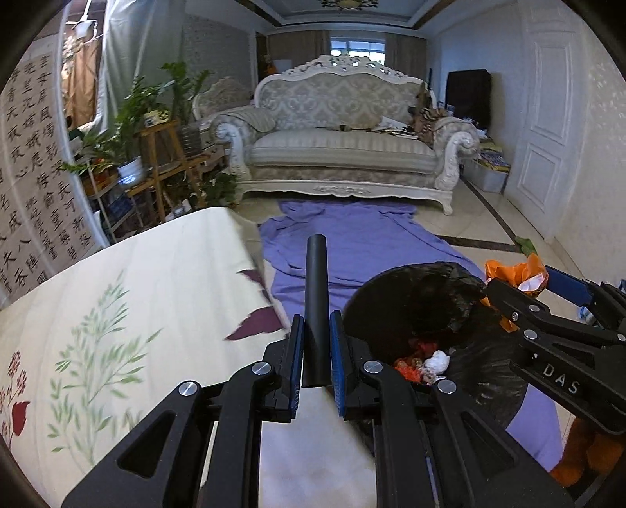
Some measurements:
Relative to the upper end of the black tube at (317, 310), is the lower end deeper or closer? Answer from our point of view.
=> Closer.
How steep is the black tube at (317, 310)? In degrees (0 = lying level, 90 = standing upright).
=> 9 degrees.
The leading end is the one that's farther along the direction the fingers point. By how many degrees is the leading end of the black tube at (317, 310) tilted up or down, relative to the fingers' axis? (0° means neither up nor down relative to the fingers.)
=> Up by 36 degrees.
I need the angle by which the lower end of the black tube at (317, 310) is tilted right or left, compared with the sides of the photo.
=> Left by 1 degree.
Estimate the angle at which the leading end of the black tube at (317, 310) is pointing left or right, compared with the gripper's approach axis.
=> Right by 1 degree.
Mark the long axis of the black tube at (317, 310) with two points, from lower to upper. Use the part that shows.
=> (315, 387) and (318, 234)
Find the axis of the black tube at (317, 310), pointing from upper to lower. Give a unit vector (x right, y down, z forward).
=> x=-0.03, y=0.76, z=-0.65
